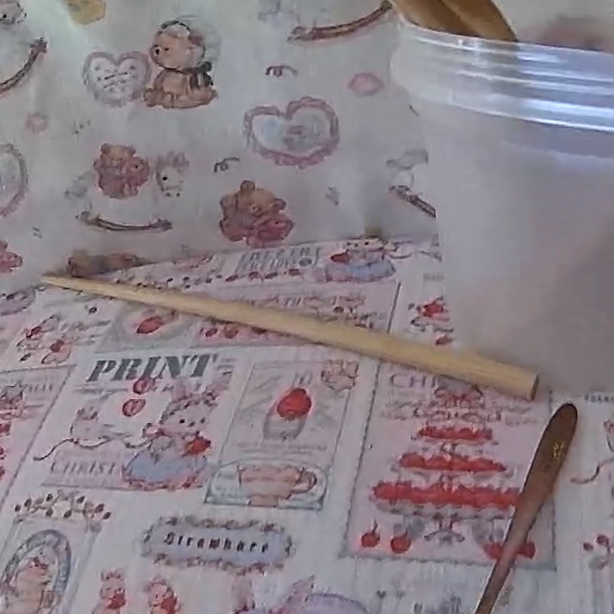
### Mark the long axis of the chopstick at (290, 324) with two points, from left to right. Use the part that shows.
(42, 280) and (537, 388)

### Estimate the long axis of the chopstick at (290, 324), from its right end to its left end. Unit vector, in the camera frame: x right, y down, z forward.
(-0.83, -0.18, 0.53)

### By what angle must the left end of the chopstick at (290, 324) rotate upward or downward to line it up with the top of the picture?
turn it 12° down

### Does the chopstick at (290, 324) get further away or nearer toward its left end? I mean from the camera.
further away

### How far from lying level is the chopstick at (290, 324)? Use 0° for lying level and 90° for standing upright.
0°

